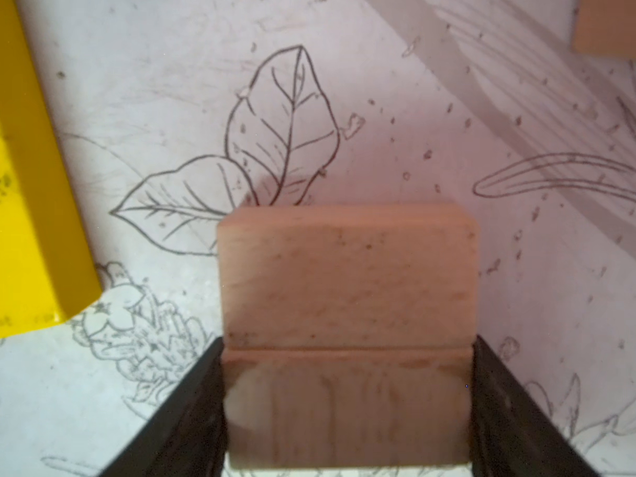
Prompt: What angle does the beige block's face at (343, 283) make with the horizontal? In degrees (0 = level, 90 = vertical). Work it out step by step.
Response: Normal (right, down, forward): (-0.11, 0.33, -0.94)
Up: (-0.11, 0.33, -0.94)
Result: 0°

